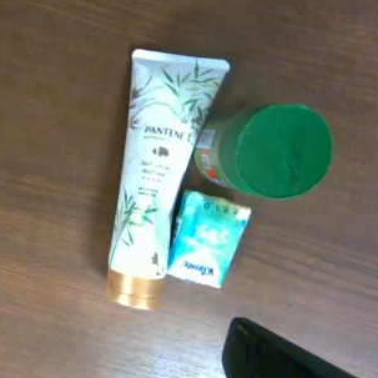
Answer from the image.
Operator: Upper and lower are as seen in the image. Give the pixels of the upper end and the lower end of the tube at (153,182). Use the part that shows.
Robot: (181,53) and (125,304)
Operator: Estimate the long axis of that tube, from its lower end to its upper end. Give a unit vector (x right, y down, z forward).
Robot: [0.21, -0.98, 0.05]
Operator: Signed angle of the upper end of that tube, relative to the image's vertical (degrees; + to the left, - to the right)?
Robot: -13
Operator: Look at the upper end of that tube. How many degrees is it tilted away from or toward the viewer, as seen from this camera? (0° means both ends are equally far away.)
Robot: away by 3°
